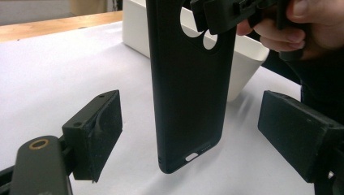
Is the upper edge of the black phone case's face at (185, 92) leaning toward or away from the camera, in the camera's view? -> Toward the camera
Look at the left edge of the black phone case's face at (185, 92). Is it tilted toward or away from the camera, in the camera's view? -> Toward the camera
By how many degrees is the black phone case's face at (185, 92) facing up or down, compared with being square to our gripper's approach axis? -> 6° down
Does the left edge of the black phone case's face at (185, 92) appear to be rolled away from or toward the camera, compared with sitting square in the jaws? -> Toward the camera
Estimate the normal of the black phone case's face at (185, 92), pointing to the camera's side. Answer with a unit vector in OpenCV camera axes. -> (0.58, 0.34, -0.74)
